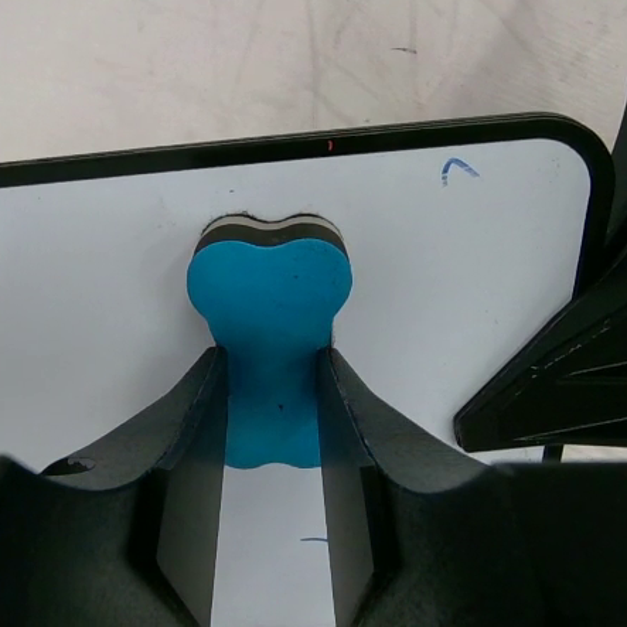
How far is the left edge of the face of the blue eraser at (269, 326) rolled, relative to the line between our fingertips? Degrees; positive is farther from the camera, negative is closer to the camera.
0
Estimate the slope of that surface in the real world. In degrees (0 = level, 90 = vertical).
33 degrees.
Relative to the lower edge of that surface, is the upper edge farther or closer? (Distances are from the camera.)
Closer.
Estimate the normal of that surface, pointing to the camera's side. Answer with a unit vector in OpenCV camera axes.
x=0.06, y=0.46, z=-0.89
